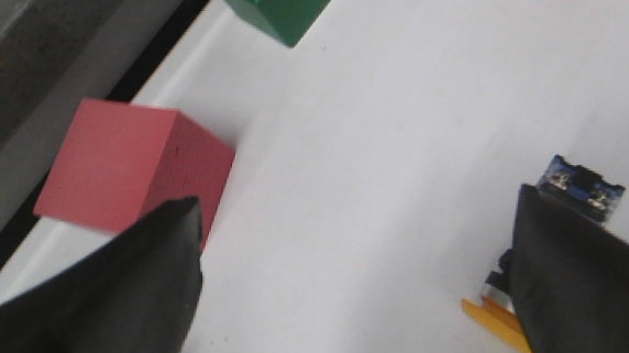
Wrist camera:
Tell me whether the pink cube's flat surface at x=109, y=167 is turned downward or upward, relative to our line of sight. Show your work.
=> Normal (right, down, forward): x=-0.34, y=-0.26, z=-0.90
Result: Upward
